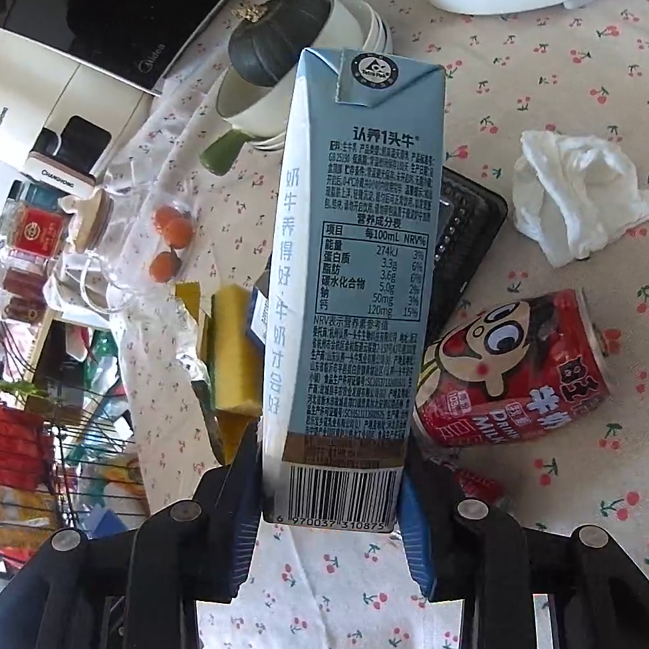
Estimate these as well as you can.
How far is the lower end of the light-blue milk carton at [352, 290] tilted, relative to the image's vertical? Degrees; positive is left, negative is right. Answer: 5
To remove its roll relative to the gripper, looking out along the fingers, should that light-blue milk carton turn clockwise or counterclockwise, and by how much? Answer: Turn it counterclockwise by 4 degrees
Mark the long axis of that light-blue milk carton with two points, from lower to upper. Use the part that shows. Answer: [329, 529] and [370, 51]
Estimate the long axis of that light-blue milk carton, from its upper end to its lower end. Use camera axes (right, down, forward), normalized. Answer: (-0.08, 0.99, 0.13)
